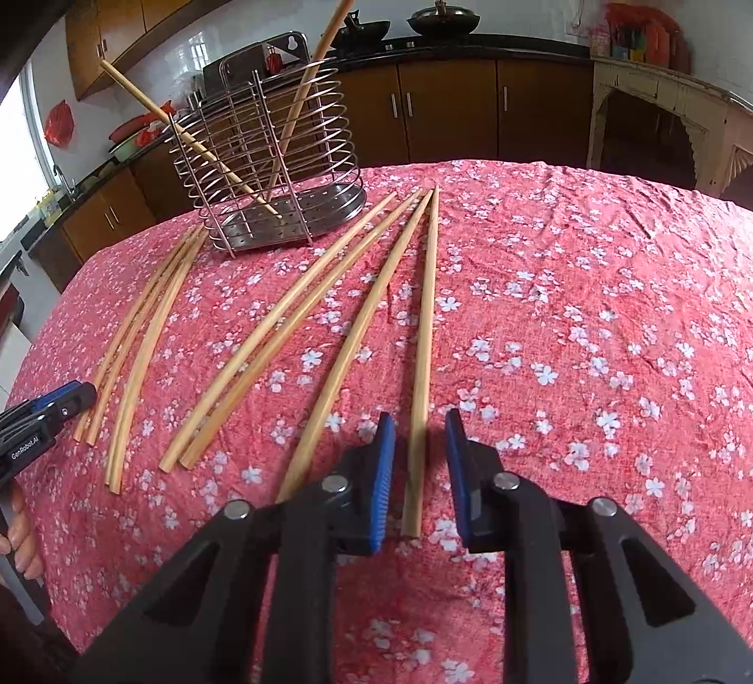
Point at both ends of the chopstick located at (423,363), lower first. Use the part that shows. (410,538) and (435,187)
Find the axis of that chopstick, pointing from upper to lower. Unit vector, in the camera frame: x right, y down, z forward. [-0.15, 0.79, -0.60]
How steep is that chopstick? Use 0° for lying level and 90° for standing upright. 1°
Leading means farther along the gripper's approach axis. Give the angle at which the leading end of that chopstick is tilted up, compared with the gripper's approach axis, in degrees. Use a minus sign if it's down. 38
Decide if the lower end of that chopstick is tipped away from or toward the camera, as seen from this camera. toward
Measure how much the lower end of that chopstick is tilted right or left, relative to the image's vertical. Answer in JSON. {"direction": "left", "degrees": 4}
